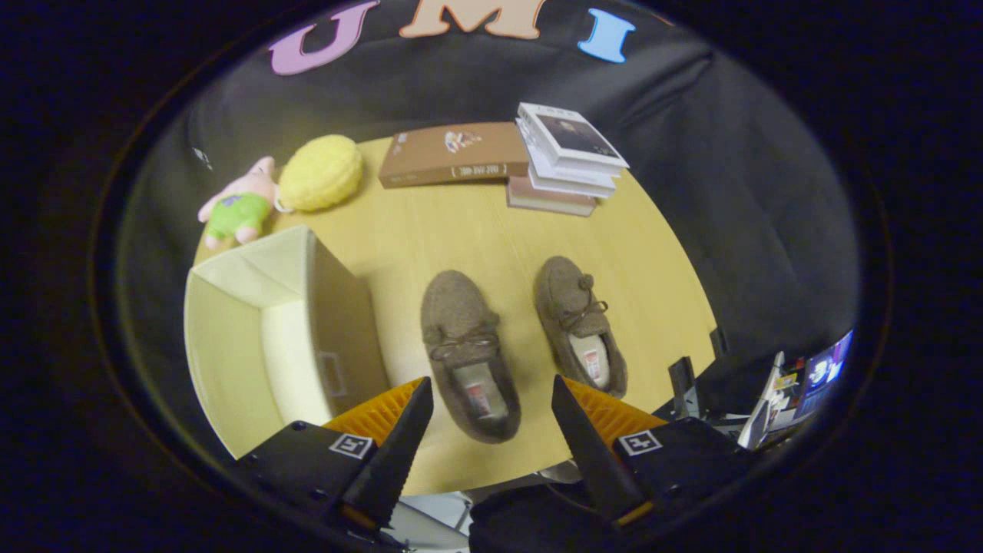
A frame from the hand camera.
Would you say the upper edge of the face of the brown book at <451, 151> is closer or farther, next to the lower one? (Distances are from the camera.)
farther
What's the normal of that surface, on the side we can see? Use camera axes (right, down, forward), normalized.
(0.01, -0.38, -0.92)
